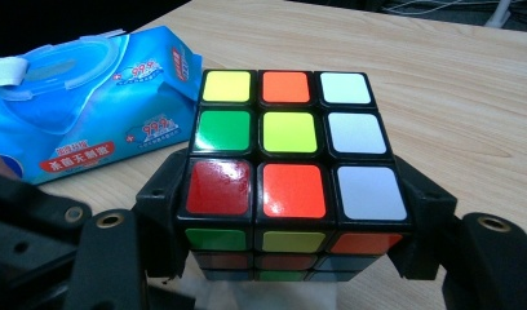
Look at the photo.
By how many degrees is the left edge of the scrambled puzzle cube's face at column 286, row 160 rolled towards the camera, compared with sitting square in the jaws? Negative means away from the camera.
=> 0
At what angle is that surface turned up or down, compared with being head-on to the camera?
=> up by 33 degrees
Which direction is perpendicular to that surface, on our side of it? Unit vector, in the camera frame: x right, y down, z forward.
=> x=0.05, y=-0.56, z=-0.83
